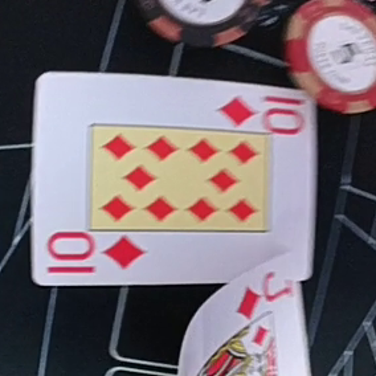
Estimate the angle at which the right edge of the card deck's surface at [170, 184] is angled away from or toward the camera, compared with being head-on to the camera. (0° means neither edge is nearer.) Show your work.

Normal (right, down, forward): (0.23, -0.02, -0.97)
Result: 11 degrees away

